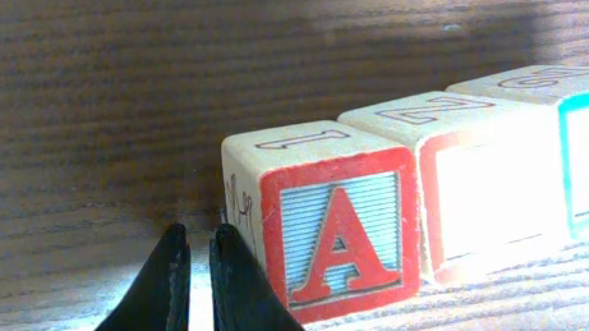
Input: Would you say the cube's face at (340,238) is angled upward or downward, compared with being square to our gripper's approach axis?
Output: up
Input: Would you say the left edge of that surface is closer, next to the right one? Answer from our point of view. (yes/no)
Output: yes
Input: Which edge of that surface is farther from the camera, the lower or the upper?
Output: lower
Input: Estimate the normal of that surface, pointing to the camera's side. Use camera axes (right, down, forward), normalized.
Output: x=0.32, y=0.24, z=-0.92
